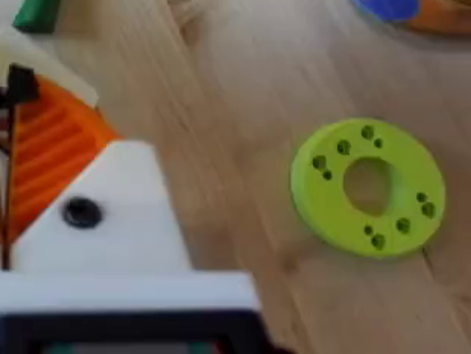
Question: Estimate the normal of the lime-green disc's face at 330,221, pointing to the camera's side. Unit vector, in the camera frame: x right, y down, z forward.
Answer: (0.32, -0.11, -0.94)

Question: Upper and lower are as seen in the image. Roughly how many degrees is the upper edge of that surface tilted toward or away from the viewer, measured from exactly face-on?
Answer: Away from the viewer by 3°.

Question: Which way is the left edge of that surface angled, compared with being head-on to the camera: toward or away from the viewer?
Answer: Toward the viewer.

